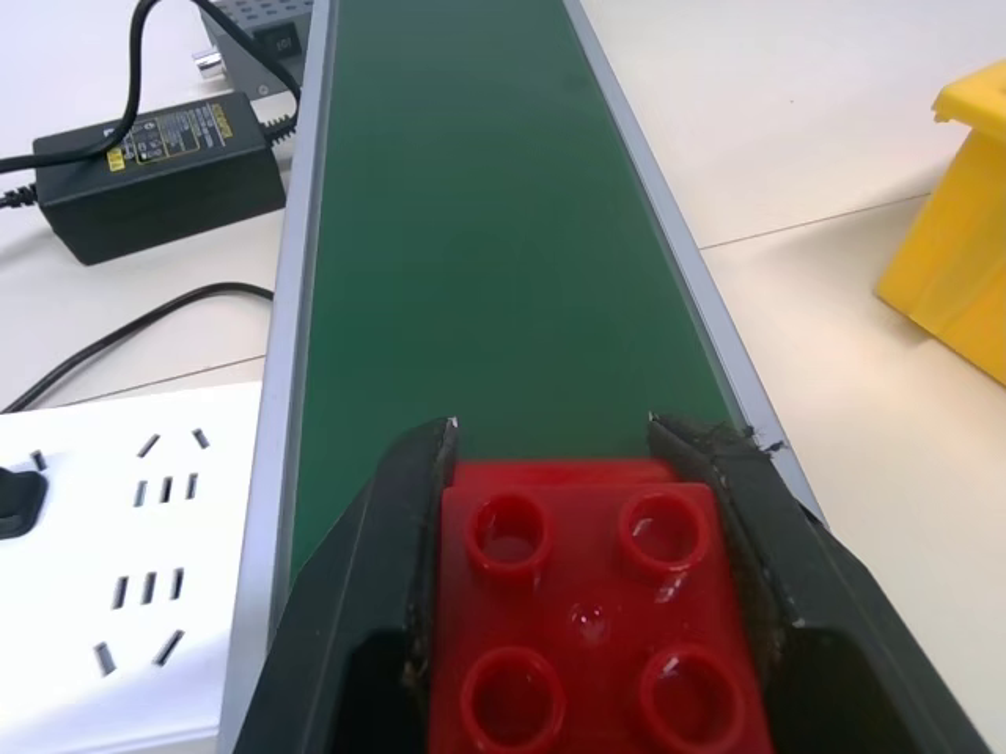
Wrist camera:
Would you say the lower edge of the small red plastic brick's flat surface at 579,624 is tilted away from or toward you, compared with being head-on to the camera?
Toward.
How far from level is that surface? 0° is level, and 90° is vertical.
4 degrees.
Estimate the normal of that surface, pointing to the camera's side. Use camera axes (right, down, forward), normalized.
(0.00, -0.50, -0.87)
